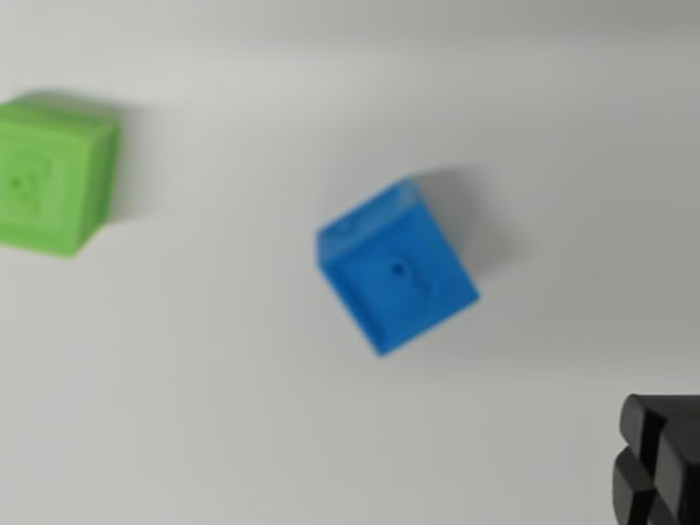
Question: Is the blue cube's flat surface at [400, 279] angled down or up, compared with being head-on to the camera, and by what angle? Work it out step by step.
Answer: Normal (right, down, forward): [-0.04, 0.30, -0.95]
Result: 18° down

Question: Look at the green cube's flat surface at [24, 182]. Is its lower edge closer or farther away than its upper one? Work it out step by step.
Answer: Normal (right, down, forward): [0.04, 0.30, -0.95]
Result: Farther away

